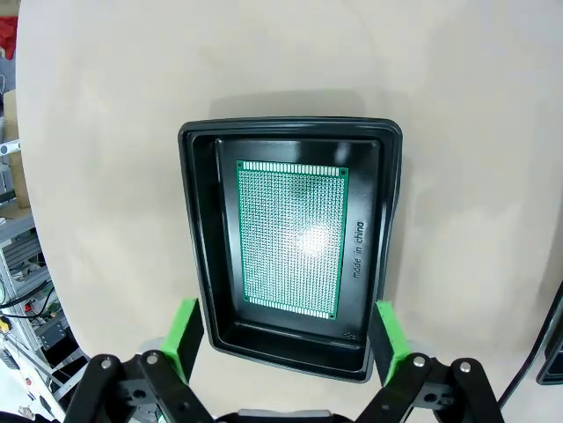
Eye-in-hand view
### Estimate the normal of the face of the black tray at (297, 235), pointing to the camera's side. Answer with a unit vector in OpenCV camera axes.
x=-0.33, y=0.32, z=-0.89

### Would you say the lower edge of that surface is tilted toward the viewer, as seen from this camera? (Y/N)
N

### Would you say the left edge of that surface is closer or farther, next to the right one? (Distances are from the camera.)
farther

